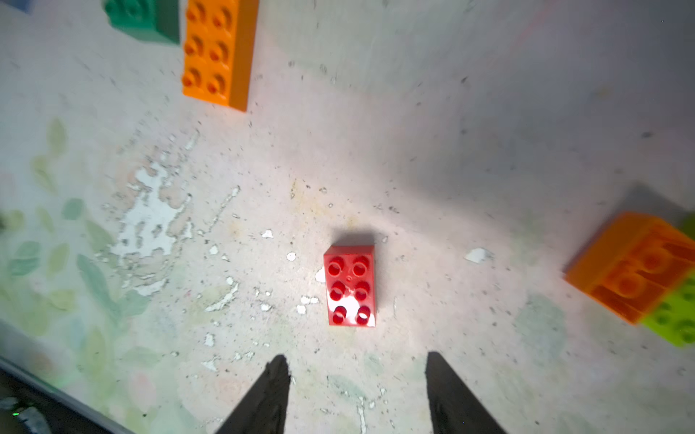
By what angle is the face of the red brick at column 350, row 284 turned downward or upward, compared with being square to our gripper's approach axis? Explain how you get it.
Normal (right, down, forward): [-0.12, 0.12, -0.99]
Fingers: [0.02, -0.43, 0.90]
Result: upward by 18 deg
